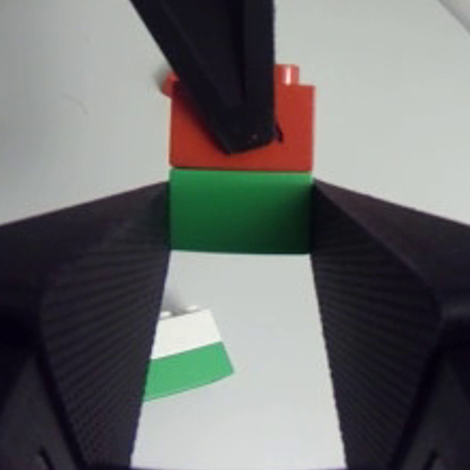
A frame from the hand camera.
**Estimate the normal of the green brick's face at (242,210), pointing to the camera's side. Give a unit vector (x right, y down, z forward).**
[0.01, 0.24, -0.97]

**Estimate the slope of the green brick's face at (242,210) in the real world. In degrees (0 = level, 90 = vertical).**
44 deg.

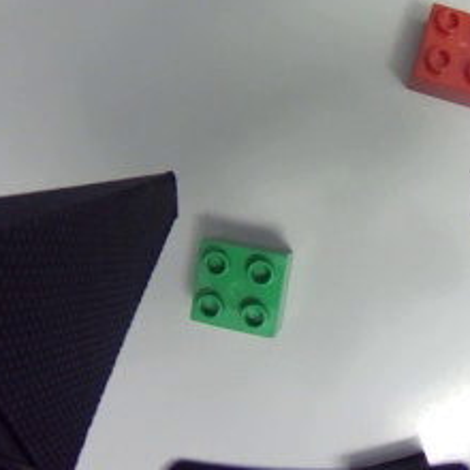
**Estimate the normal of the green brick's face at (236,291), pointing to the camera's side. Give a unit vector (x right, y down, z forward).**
[-0.22, 0.00, -0.98]

